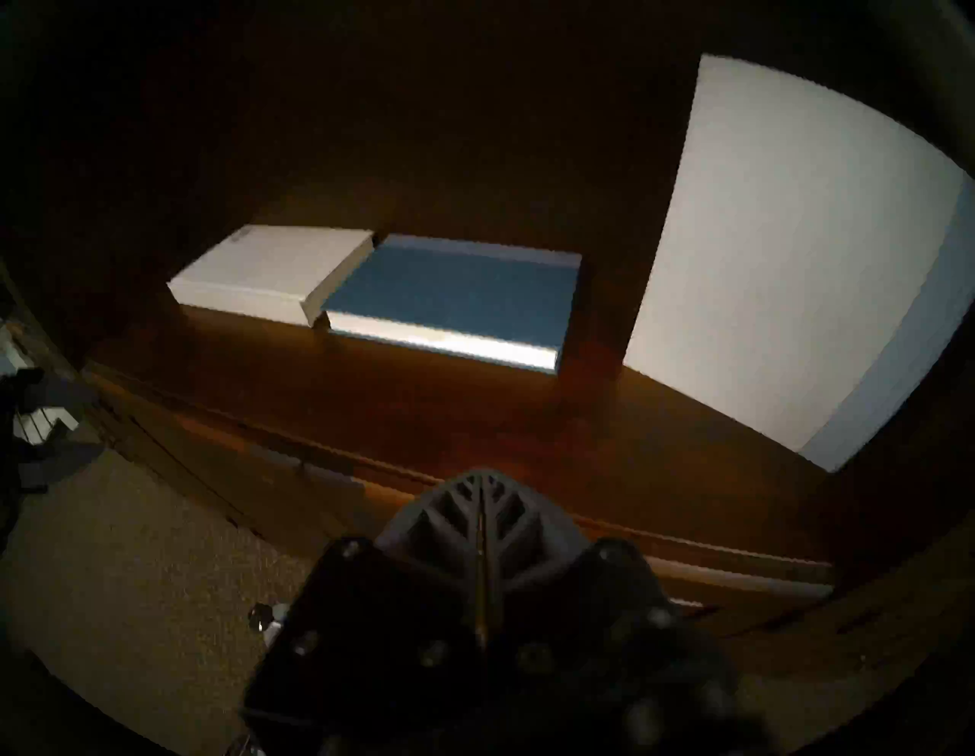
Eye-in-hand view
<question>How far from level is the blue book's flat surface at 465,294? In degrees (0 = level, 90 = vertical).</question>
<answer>0°</answer>
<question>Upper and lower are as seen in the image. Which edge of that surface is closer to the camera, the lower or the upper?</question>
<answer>the lower edge</answer>
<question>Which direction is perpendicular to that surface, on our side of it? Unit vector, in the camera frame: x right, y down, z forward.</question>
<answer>x=-0.04, y=-0.66, z=-0.75</answer>
